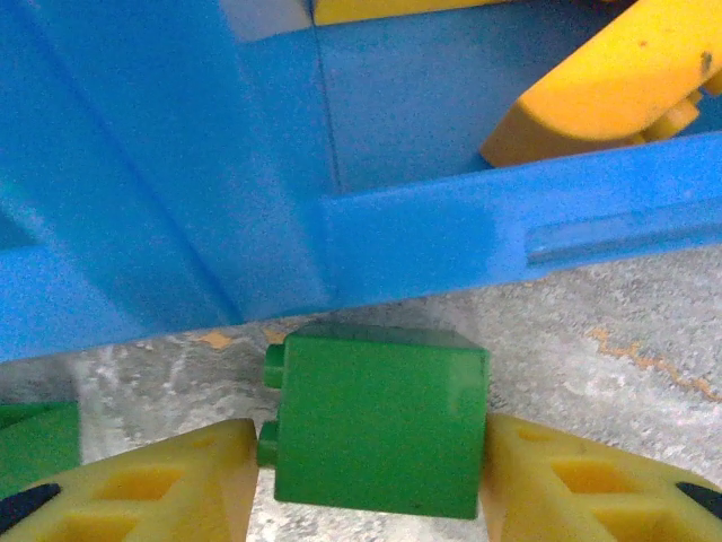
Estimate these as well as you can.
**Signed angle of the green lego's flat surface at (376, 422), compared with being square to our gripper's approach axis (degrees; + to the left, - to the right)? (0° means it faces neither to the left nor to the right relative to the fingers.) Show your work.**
Normal (right, down, forward): [-0.01, -0.04, -1.00]
Fingers: [0.00, -0.42, 0.91]
Result: 0

